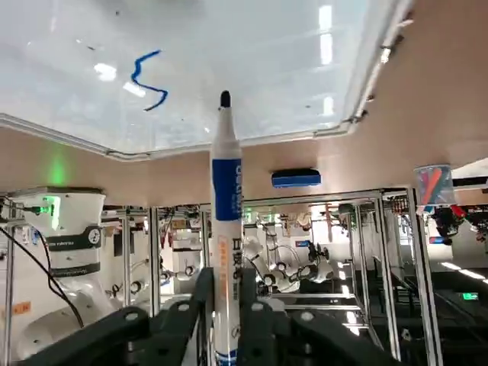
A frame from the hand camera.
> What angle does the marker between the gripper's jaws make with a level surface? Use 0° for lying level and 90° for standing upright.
76°
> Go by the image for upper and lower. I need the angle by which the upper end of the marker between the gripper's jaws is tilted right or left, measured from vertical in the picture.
0°
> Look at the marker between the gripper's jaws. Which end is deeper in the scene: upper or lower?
the lower end
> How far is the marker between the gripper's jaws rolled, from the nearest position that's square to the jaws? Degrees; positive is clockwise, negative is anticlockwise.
1
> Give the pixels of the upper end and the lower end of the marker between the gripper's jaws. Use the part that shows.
(225, 91) and (226, 365)
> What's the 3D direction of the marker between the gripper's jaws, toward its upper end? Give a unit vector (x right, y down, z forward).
[0.00, -0.99, -0.11]
